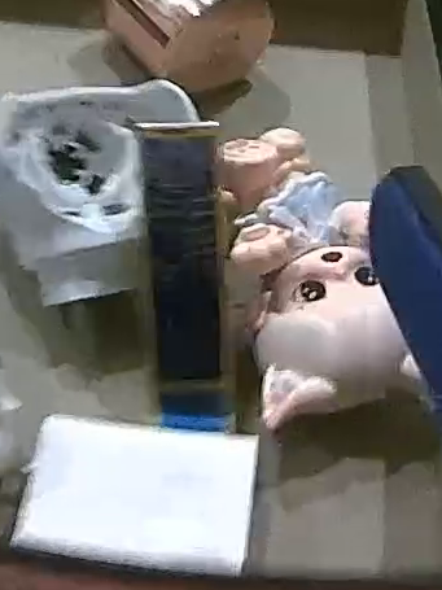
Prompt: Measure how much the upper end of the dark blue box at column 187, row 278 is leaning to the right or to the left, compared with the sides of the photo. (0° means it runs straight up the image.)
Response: Left by 3°.

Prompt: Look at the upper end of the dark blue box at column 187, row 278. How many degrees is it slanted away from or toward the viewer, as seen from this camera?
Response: Toward by 2°.

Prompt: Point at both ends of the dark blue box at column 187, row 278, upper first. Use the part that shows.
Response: column 177, row 121 and column 195, row 434

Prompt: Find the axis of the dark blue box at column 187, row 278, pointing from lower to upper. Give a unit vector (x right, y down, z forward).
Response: [-0.07, -1.00, -0.07]

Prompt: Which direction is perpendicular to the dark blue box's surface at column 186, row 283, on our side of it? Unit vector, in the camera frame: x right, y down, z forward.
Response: [0.05, 0.06, -1.00]

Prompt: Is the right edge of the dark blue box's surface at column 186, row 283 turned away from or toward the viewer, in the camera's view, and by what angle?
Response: 0°.

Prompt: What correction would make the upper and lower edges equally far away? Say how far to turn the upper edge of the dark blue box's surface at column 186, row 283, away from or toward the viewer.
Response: Turn it away from the viewer by 3°.

